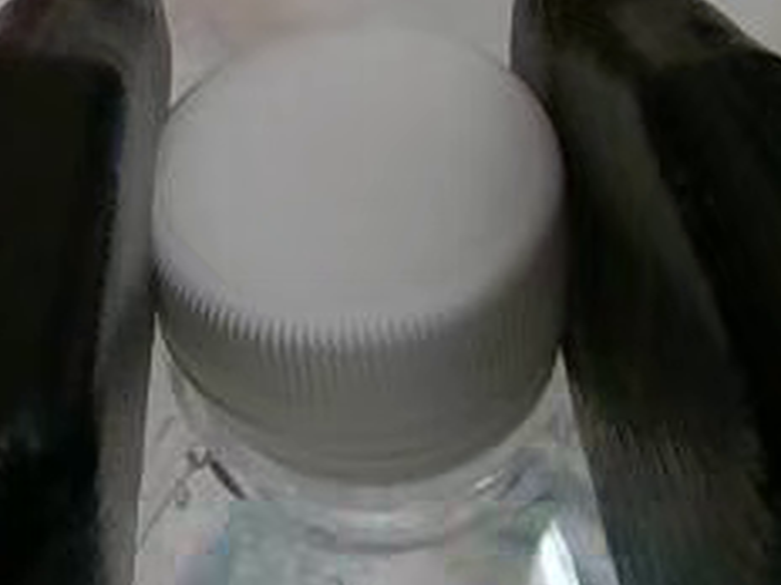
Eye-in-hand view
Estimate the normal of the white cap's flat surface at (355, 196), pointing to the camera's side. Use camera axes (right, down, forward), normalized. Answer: (-0.03, -0.57, -0.82)
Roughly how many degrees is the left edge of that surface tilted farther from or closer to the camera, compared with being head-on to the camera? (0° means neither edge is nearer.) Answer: farther from the camera by 4 degrees
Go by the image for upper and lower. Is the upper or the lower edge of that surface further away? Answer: the upper edge
